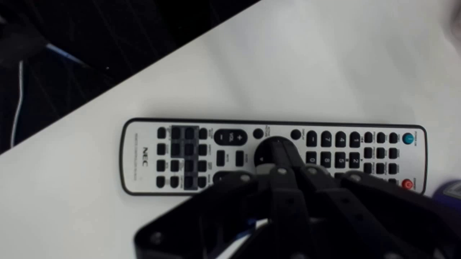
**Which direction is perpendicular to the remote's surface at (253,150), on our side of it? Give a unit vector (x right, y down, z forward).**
x=0.11, y=0.00, z=-0.99

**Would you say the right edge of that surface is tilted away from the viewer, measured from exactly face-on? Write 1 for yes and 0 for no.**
1

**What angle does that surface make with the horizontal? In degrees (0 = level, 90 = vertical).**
2 deg

